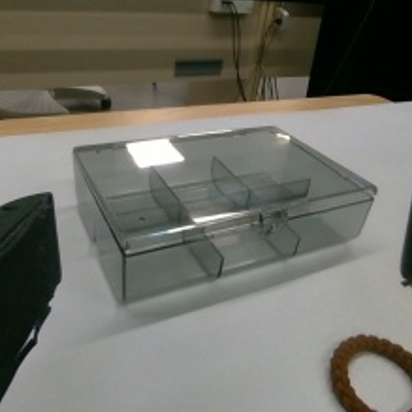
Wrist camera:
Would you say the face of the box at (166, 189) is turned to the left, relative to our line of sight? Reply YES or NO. NO
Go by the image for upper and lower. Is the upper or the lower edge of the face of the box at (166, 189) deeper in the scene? upper
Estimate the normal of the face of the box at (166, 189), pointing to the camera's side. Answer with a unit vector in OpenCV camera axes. [0.13, -0.84, -0.53]
